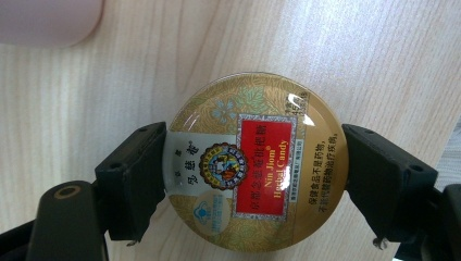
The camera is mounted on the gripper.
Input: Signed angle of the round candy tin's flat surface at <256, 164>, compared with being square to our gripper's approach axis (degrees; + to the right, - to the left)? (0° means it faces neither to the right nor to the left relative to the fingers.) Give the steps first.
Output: Normal (right, down, forward): x=-0.06, y=0.18, z=-0.98
Fingers: x=0.00, y=-0.30, z=0.95
Result: -3
